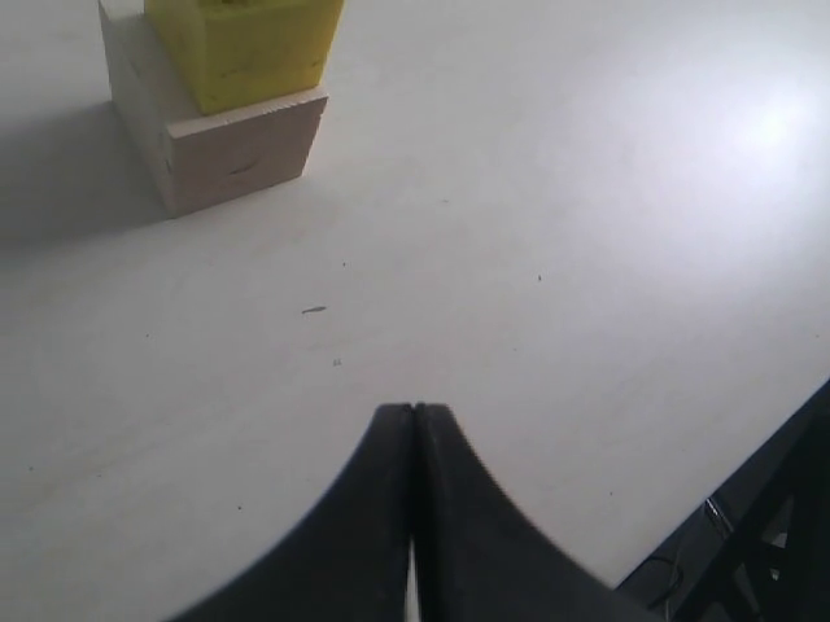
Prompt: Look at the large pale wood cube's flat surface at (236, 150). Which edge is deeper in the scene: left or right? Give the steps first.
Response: Normal (right, down, forward): x=0.49, y=0.86, z=-0.12
Result: right

